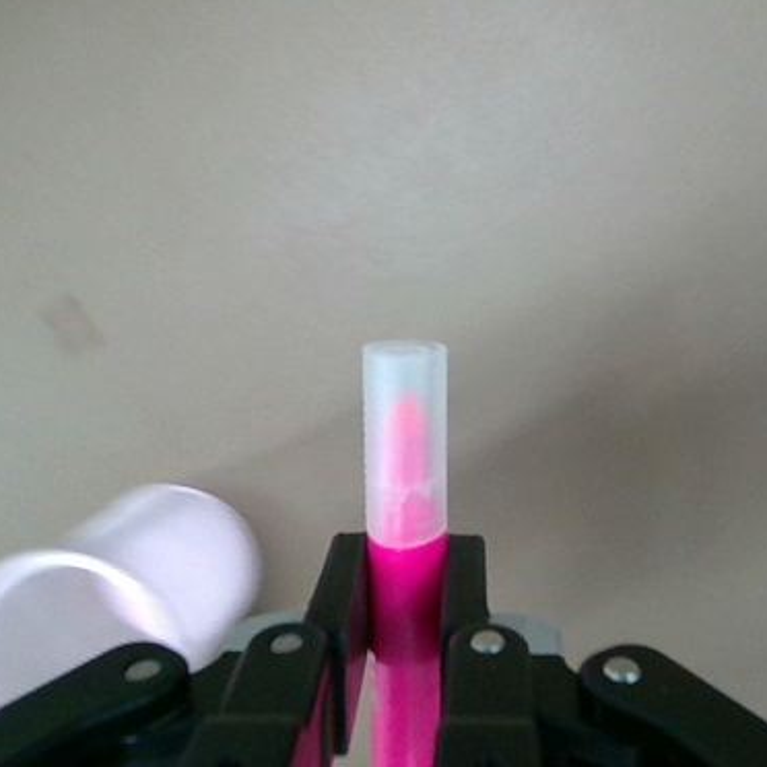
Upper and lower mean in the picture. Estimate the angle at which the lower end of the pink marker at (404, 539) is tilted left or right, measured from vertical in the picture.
right by 1 degree
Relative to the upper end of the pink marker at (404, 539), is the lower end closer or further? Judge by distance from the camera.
further
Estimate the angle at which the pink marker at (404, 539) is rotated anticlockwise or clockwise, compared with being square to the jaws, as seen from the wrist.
0 degrees
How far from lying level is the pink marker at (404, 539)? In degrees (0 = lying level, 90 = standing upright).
4 degrees
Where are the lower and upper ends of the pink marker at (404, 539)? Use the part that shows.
(408, 766) and (401, 343)
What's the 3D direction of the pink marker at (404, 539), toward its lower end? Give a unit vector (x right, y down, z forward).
[0.02, 0.99, 0.13]
